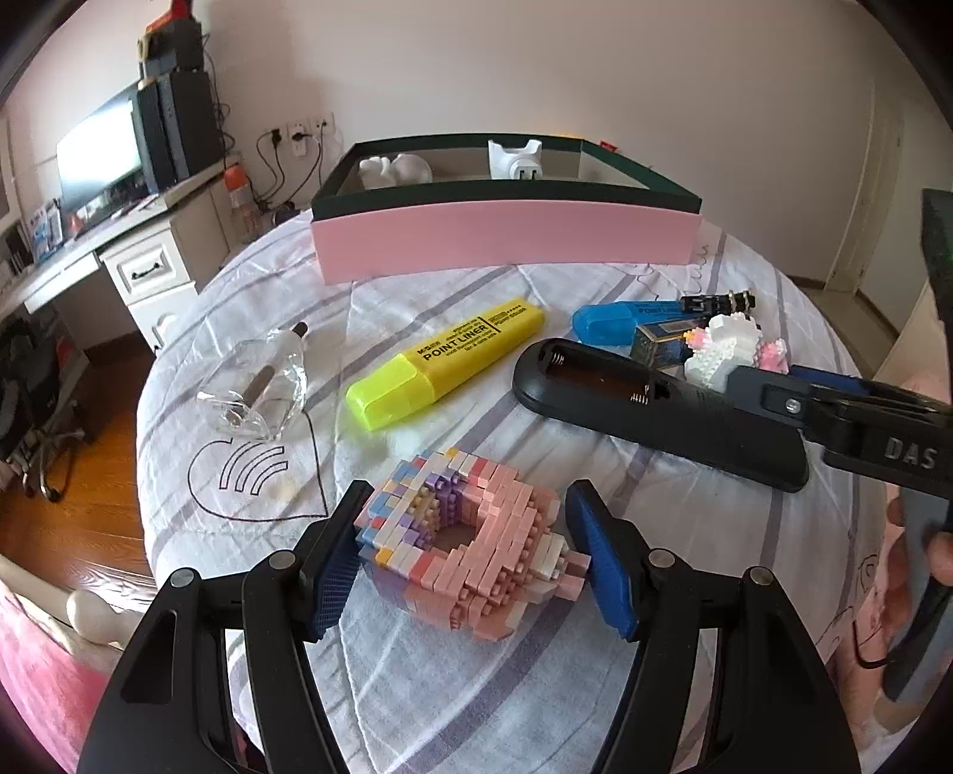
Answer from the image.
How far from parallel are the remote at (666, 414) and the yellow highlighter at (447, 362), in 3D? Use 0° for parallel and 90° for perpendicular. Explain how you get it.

Ends: right (809, 475); left (517, 359)
Axis, left to right (right, down, forward): x=0.89, y=0.34, z=-0.30
Other ends: right (542, 308); left (353, 417)
Other axis, left to right: x=0.74, y=-0.48, z=0.48
Result: 69 deg

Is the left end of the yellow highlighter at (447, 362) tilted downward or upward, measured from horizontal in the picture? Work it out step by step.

Ends: left (353, 417); right (542, 308)
Result: downward

